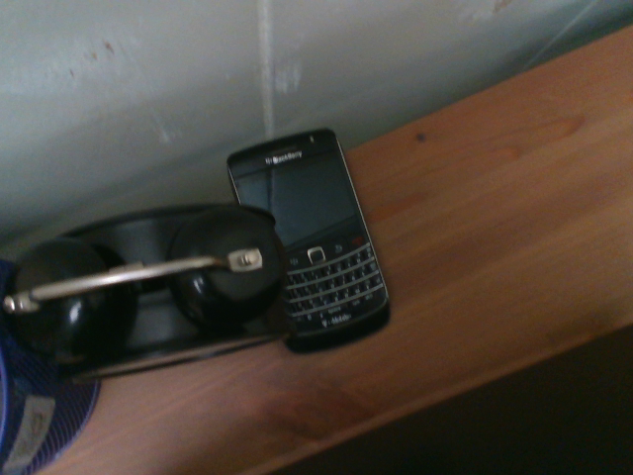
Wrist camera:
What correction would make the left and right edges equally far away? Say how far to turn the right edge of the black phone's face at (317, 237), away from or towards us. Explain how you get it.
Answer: Normal (right, down, forward): x=0.08, y=-0.10, z=-0.99
Result: Turn it towards us by 5°
